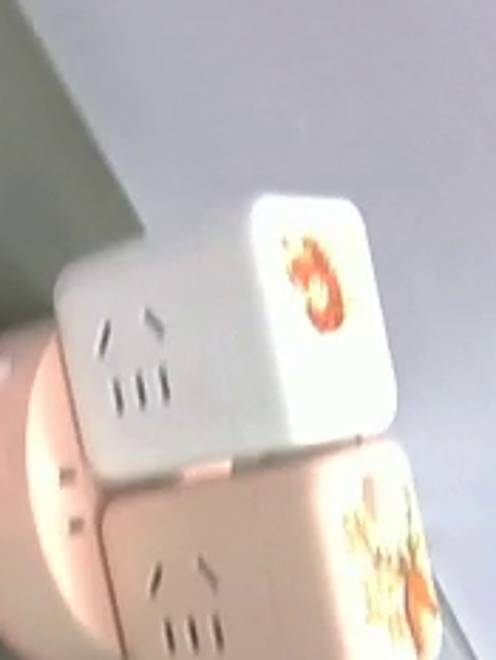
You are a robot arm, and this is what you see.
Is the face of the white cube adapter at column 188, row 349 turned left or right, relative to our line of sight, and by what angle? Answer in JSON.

{"direction": "left", "degrees": 30}

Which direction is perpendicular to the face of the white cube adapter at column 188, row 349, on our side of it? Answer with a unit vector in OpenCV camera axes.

(-0.45, 0.00, -0.89)

